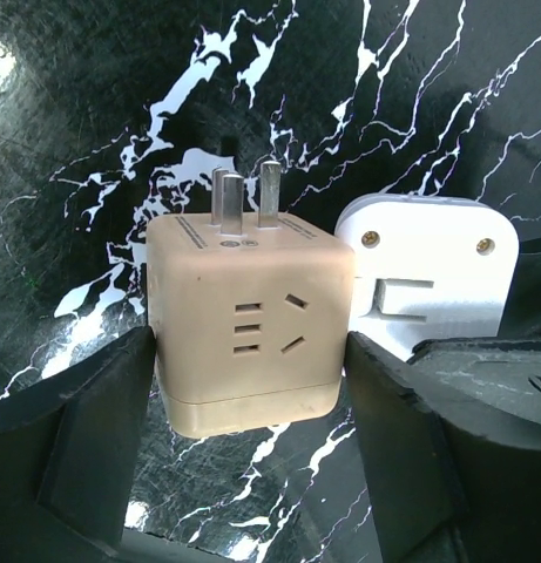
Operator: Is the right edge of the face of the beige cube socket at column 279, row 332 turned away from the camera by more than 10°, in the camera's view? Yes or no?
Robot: Yes
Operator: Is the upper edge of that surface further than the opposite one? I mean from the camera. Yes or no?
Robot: No
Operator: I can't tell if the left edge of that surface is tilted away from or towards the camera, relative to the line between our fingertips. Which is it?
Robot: Towards
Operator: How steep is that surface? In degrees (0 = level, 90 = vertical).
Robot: 4°
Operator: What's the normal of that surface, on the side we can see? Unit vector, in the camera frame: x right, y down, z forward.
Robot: x=0.31, y=0.30, z=-0.90
